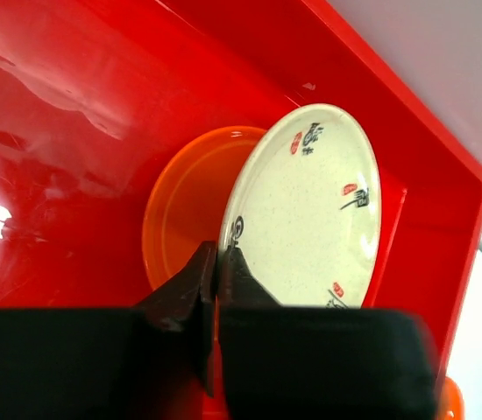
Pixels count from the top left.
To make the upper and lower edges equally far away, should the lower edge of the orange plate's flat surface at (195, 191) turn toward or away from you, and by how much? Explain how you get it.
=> Normal (right, down, forward): (0.57, 0.10, -0.82)
Result: turn it toward me by 3 deg
